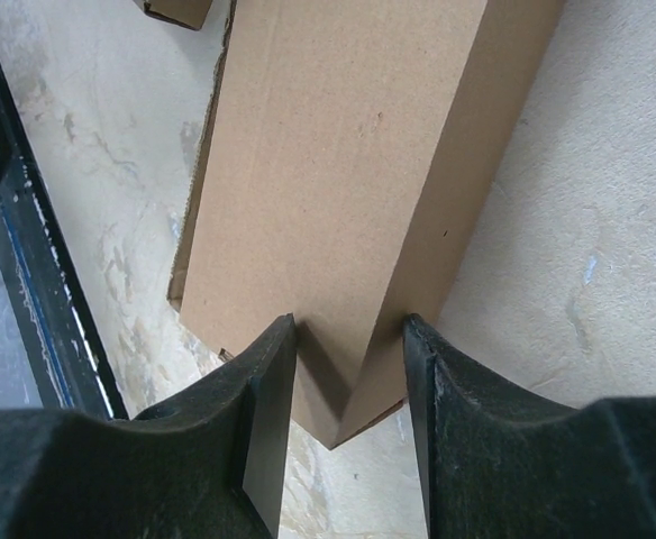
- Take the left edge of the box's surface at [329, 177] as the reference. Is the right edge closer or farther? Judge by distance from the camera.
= Closer.
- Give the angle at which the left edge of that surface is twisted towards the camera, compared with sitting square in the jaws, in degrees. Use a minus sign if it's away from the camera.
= -35
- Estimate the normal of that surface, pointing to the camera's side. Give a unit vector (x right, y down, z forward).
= (-0.63, 0.08, -0.77)
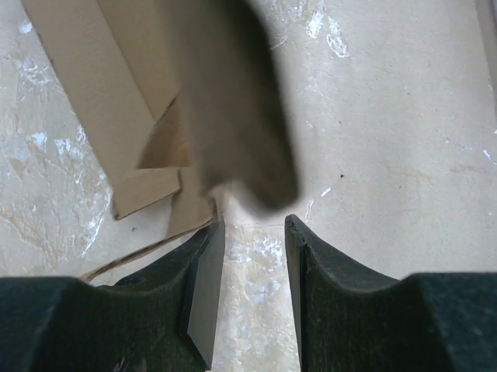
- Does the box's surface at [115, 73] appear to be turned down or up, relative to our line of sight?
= Up.
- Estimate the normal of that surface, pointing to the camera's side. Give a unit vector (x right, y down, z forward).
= (0.08, -0.08, -0.99)
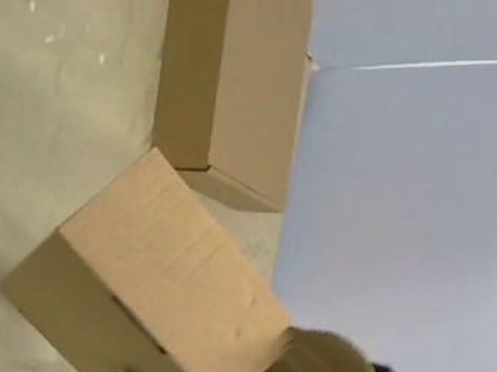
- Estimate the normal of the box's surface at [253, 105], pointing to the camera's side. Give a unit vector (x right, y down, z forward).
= (0.90, 0.04, -0.44)
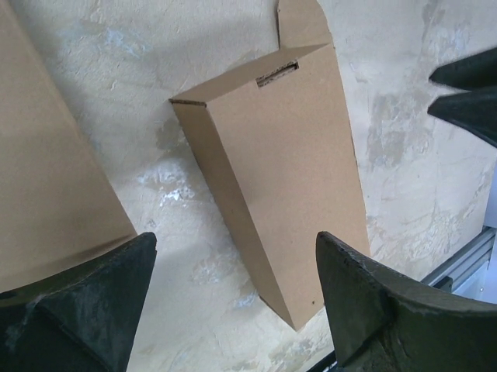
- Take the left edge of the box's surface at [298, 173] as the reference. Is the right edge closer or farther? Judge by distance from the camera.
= Farther.
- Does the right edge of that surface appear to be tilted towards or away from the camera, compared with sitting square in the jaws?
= Away from the camera.
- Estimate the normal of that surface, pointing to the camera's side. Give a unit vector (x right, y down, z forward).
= (0.52, 0.25, -0.82)
